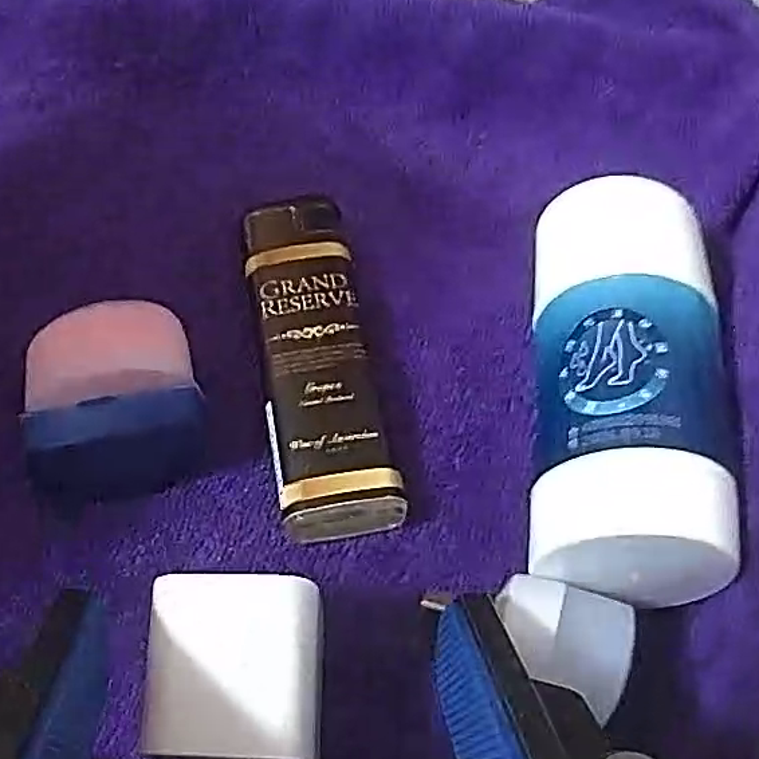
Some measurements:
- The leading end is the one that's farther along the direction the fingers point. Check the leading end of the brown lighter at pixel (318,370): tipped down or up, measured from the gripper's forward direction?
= up
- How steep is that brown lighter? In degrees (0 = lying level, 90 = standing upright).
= 2 degrees
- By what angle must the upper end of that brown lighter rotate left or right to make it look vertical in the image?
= turn it 12 degrees right
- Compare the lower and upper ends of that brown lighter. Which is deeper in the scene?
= the upper end
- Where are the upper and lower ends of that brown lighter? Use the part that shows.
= (282,201) and (352,539)
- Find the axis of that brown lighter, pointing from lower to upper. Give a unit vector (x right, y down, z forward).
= (-0.21, -0.82, 0.53)
